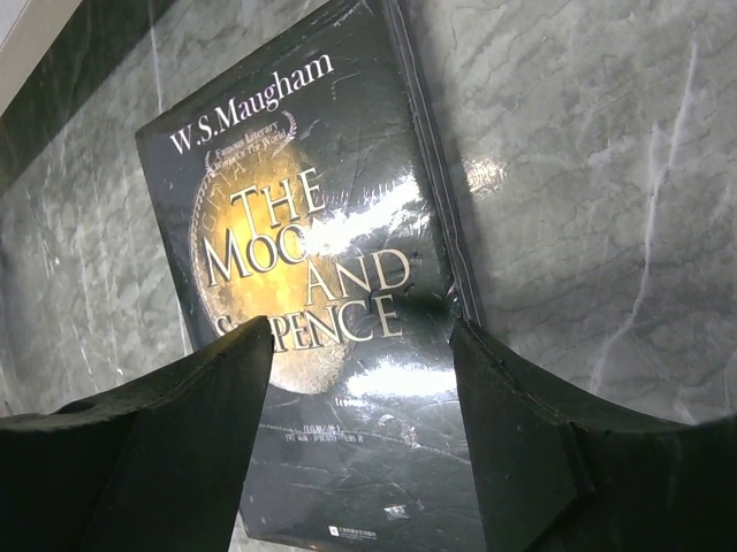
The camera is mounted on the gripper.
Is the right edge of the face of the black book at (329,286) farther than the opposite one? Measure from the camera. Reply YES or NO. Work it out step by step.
Normal (right, down, forward): x=-0.51, y=0.18, z=-0.84
Result: NO
